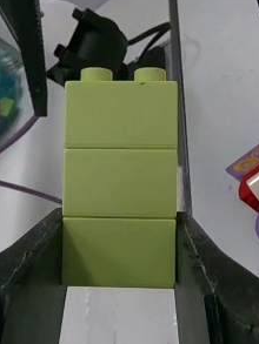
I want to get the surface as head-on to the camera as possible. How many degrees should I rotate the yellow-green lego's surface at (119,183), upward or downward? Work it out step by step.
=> Normal (right, down, forward): x=-0.05, y=-0.04, z=-1.00
Result: Turn it down by 1 degree.
